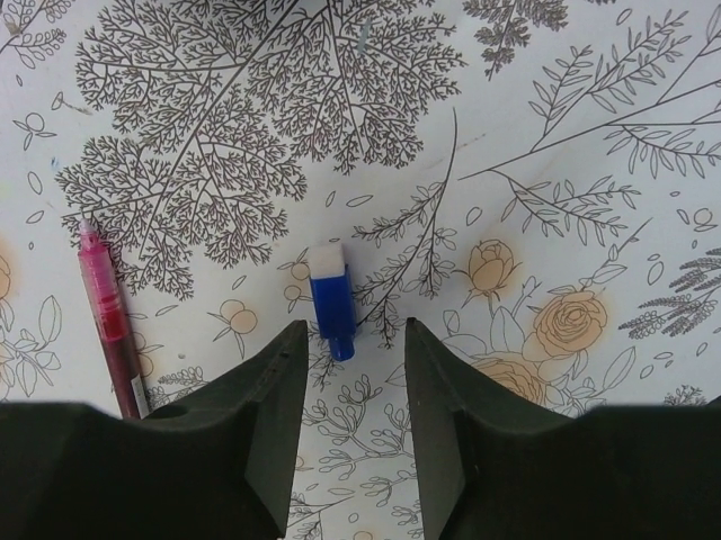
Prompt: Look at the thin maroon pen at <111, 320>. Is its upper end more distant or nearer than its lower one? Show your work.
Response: Ends: upper <83, 219>; lower <139, 418>
Axis, lower to upper (right, down, forward): x=-0.05, y=-0.94, z=-0.35
Result: nearer

